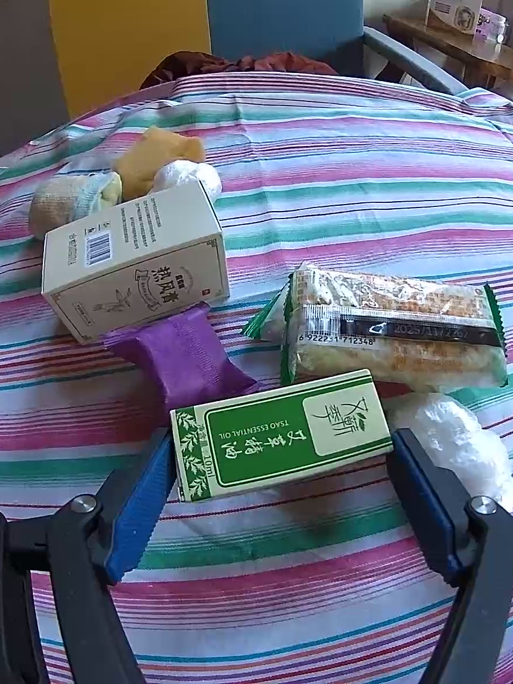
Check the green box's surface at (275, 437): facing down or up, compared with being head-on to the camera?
up
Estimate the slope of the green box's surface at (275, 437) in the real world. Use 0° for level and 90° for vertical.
1°
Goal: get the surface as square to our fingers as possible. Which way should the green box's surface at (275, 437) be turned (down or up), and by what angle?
turn it down by 45°
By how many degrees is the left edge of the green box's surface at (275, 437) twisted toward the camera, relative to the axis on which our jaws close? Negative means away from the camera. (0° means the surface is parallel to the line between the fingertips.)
-1
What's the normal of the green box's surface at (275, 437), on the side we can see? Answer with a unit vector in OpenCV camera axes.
x=-0.07, y=-0.49, z=-0.87
